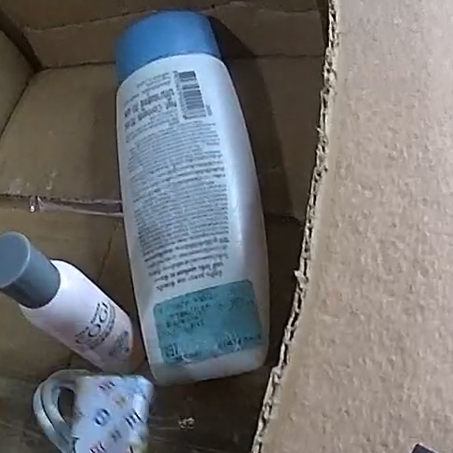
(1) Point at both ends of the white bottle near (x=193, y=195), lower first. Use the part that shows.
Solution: (x=209, y=380) and (x=166, y=12)
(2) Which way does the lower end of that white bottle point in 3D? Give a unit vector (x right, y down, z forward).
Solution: [0.11, 0.90, -0.43]
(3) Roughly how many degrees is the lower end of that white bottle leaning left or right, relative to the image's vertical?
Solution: right by 7 deg
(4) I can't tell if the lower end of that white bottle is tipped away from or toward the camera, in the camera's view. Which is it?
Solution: toward
